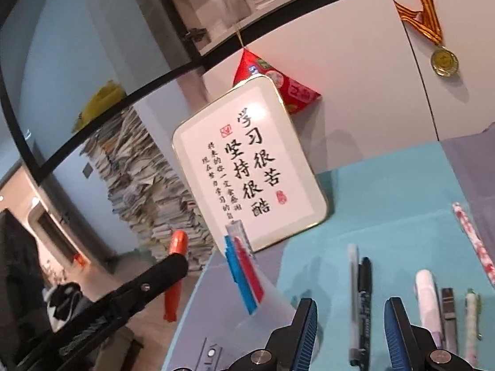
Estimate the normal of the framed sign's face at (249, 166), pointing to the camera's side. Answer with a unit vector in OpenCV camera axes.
(-0.36, 0.09, -0.93)
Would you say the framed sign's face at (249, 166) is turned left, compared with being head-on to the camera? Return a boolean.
true
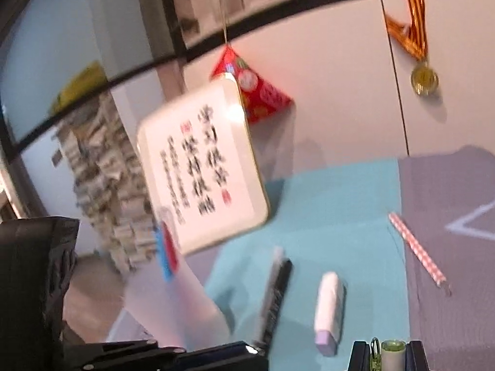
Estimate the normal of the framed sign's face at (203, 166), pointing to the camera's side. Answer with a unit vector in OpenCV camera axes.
(-0.30, 0.01, -0.95)
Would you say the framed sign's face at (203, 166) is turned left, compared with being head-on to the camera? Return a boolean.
true
